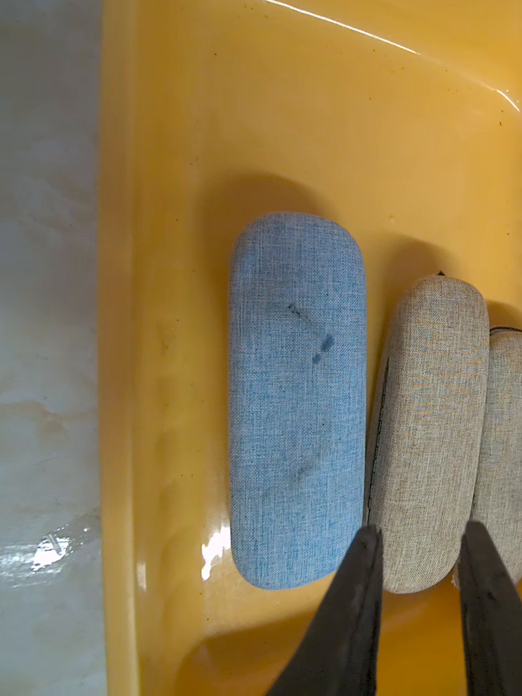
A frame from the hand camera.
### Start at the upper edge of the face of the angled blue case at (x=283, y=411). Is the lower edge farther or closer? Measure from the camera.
Farther

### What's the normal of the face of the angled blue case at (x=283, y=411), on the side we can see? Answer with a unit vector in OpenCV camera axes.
[0.00, 0.09, -1.00]

